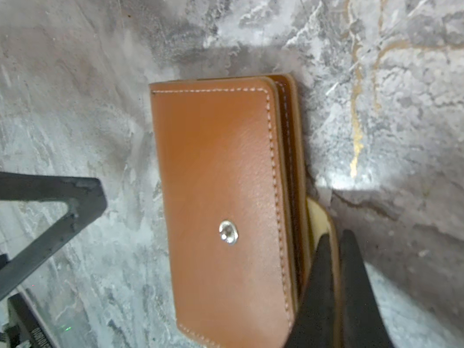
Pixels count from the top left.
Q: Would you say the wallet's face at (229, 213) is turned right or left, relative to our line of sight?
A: left
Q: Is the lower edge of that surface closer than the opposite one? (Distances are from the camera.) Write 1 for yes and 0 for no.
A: 0
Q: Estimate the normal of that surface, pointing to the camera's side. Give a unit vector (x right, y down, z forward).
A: x=-0.71, y=0.32, z=-0.63
